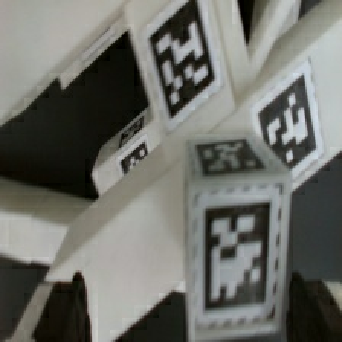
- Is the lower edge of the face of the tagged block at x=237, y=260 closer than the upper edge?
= no
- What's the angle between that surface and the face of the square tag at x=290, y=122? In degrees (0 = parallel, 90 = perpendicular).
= 0°
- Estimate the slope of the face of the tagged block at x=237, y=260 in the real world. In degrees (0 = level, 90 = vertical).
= 0°
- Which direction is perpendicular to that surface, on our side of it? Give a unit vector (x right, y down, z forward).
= x=0.03, y=0.31, z=-0.95
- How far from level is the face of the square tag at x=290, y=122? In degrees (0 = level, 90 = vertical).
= 1°
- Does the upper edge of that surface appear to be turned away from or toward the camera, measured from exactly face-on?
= toward the camera
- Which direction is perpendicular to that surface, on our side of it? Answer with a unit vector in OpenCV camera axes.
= x=0.03, y=0.31, z=-0.95
